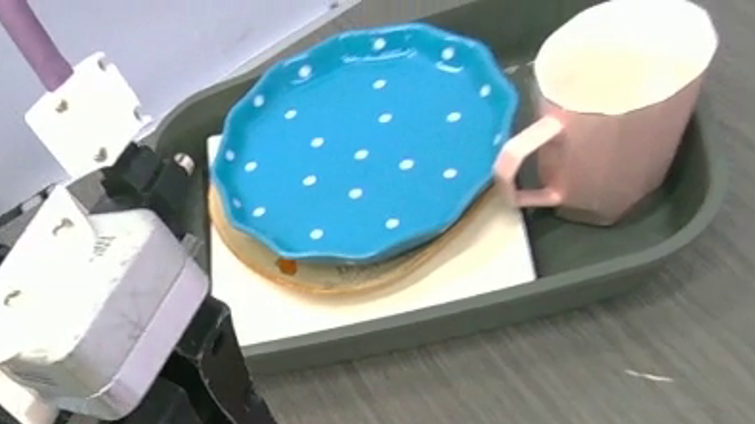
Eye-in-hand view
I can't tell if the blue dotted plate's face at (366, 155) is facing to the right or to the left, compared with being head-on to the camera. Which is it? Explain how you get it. Normal (right, down, forward): [-0.14, -0.62, -0.77]
Result: Left.
